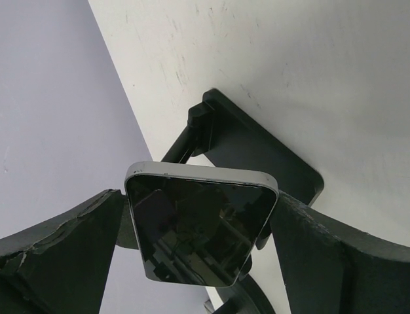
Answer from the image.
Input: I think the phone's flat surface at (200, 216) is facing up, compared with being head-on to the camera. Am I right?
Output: Nope.
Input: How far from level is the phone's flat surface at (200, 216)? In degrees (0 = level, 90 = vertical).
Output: 49 degrees.
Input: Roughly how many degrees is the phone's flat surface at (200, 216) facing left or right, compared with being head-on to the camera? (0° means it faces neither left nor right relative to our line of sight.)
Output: Left by 8 degrees.
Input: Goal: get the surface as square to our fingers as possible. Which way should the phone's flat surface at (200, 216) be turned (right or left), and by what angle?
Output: Turn it right by 5 degrees.
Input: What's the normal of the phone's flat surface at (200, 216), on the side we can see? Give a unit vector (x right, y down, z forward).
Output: (-0.08, 0.61, -0.79)
